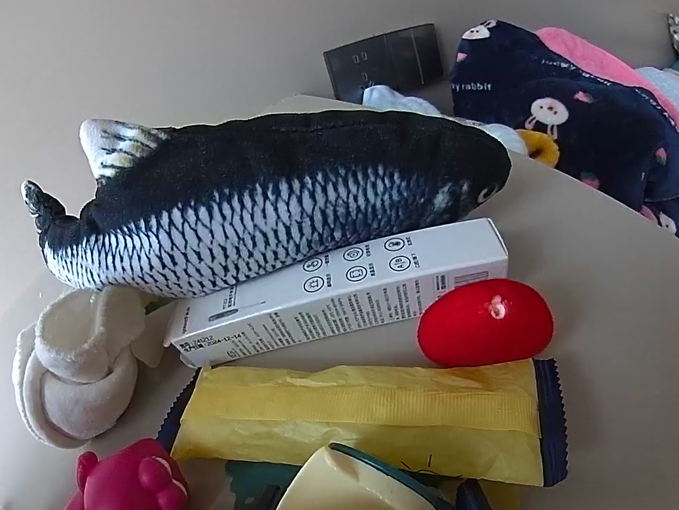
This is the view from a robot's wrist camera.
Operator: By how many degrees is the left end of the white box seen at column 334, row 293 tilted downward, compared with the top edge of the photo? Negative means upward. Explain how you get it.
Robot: Ends: left column 168, row 351; right column 505, row 247
Result: 17
